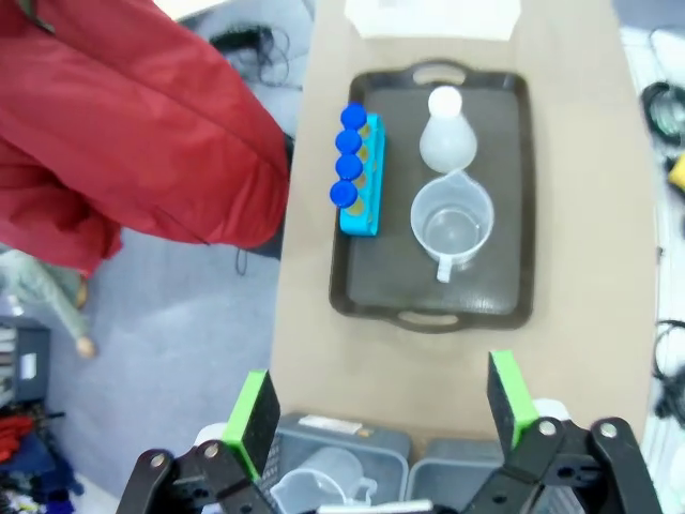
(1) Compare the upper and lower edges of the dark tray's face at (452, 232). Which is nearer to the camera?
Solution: The lower edge
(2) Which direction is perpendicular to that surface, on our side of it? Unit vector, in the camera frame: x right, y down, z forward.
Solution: [-0.28, -0.13, -0.95]
